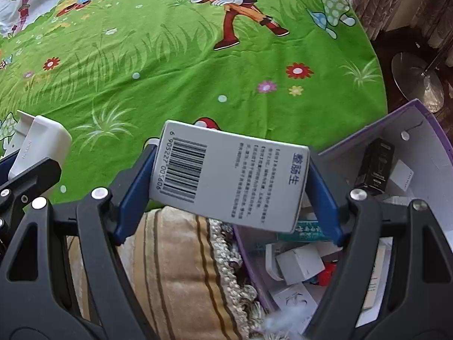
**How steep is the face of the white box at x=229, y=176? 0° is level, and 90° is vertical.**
15 deg

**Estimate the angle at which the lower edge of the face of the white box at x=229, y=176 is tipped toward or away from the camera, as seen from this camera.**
away from the camera by 2 deg

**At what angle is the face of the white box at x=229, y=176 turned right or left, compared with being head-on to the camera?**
left by 6 deg

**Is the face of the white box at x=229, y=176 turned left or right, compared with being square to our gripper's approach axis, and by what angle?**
left by 7 deg

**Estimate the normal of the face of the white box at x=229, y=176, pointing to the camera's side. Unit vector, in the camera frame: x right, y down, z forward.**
(-0.12, 0.00, -0.99)

